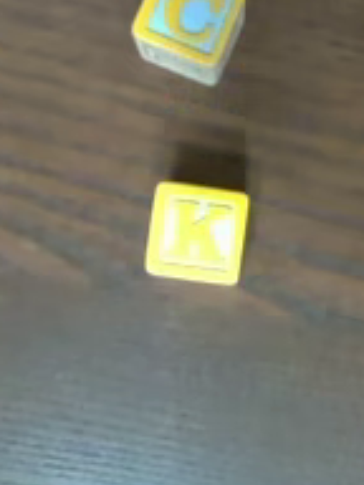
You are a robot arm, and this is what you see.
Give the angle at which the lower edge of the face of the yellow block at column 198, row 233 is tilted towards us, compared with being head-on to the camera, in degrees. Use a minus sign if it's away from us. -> 3
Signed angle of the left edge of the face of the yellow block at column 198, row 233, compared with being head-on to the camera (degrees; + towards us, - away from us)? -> -2
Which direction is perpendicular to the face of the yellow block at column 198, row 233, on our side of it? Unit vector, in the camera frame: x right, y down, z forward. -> x=-0.06, y=-0.04, z=-1.00
